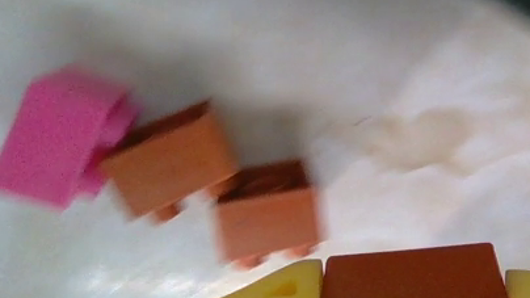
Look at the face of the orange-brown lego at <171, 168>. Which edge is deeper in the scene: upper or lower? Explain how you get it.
Normal (right, down, forward): x=0.03, y=0.29, z=-0.96
Result: The lower edge

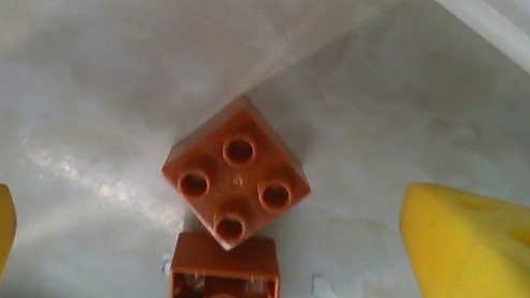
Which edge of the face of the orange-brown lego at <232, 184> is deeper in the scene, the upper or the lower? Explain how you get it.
Normal (right, down, forward): x=0.06, y=0.33, z=-0.94
Result: The lower edge

